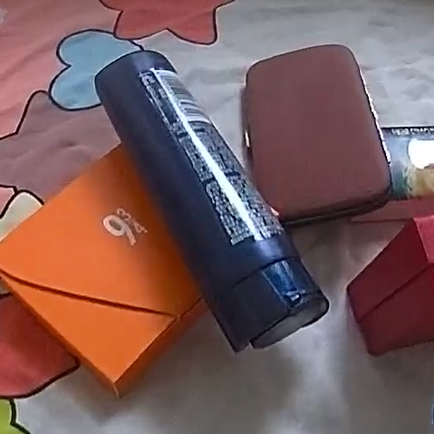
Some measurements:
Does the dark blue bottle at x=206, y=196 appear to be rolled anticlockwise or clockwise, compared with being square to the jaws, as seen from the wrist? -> anticlockwise
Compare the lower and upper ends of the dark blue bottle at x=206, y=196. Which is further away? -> the upper end
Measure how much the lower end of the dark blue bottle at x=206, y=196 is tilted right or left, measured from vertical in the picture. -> 29° right
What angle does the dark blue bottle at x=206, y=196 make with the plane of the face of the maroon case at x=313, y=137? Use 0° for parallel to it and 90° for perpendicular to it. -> 12°
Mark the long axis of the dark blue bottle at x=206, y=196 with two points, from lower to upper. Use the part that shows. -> x=284, y=339 and x=128, y=53
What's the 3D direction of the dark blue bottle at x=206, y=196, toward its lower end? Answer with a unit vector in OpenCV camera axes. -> (0.44, 0.80, -0.41)
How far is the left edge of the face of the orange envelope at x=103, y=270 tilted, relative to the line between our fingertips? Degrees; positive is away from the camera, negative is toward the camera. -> -3
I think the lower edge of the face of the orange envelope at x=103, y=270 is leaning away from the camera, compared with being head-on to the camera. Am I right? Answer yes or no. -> no
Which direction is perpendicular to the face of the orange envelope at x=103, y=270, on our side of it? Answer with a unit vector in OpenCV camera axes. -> (0.09, -0.51, -0.85)
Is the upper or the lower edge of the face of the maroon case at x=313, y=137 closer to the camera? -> the lower edge
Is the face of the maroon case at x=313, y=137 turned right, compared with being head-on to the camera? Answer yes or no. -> no
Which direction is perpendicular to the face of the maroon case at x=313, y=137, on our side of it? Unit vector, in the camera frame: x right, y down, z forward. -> (-0.30, -0.52, -0.80)
